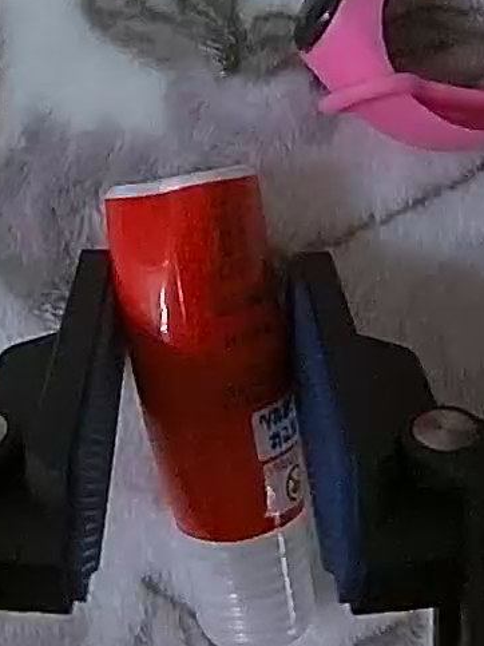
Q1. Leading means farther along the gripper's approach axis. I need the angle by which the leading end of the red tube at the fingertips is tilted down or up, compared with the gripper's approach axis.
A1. Up by 68 deg.

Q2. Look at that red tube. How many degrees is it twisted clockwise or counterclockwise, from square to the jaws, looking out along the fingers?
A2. Counterclockwise by 10 deg.

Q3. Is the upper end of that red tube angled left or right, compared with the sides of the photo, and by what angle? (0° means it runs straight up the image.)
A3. Left by 9 deg.

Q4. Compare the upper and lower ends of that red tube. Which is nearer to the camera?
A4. Upper.

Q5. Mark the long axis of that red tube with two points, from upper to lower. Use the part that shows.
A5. 181,175 and 243,543

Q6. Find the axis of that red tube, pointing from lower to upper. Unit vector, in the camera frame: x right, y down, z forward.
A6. x=-0.16, y=-0.97, z=-0.20

